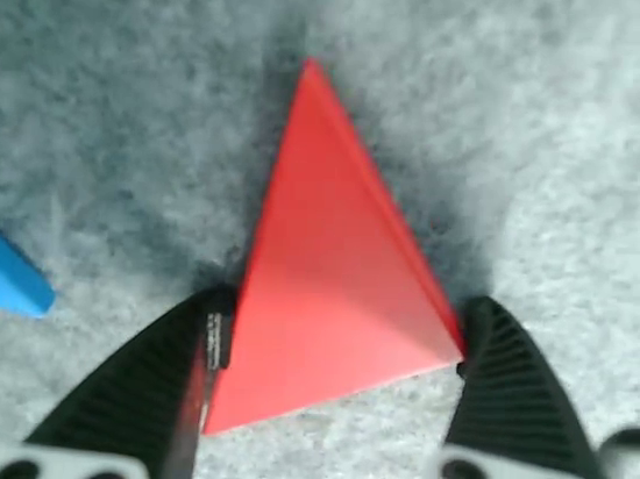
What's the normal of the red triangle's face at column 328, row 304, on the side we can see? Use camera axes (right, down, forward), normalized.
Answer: [-0.05, 0.57, -0.82]
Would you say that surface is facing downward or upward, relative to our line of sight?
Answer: Down.
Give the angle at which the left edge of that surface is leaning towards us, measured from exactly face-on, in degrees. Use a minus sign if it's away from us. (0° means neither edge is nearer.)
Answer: -3
